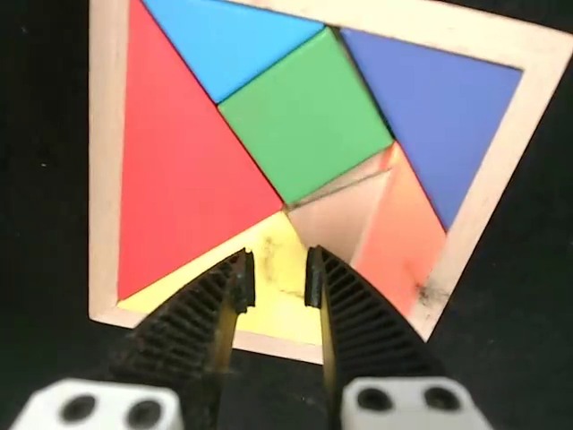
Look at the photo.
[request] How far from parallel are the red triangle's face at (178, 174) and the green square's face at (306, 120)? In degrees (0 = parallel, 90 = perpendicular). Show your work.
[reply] Normal (right, down, forward): [0.00, 0.41, -0.91]
Other normal: [0.00, 0.41, -0.91]
Result: 1 degree
